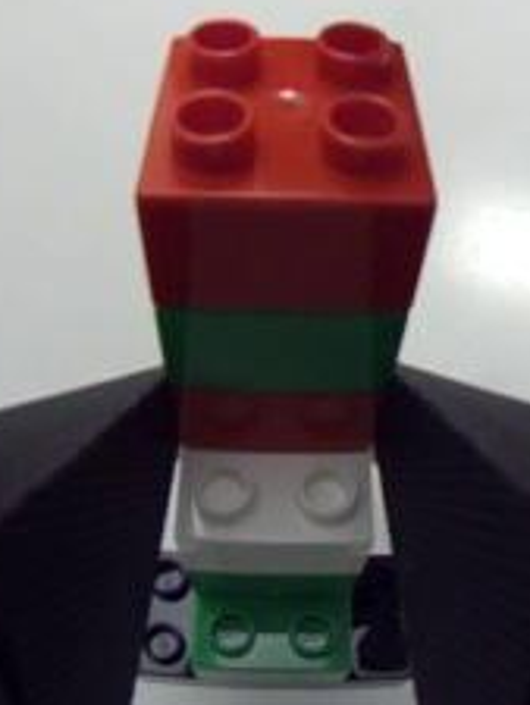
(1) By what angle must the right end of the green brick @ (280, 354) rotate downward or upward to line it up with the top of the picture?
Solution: turn it up by 2°
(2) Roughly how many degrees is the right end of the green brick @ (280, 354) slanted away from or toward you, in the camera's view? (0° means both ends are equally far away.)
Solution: away by 3°
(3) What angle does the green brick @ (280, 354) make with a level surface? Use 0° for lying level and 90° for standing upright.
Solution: 15°
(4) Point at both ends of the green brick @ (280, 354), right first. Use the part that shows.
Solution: (405, 356) and (156, 348)
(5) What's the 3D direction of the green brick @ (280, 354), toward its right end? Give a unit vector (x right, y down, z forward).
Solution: x=1.00, y=0.04, z=0.02
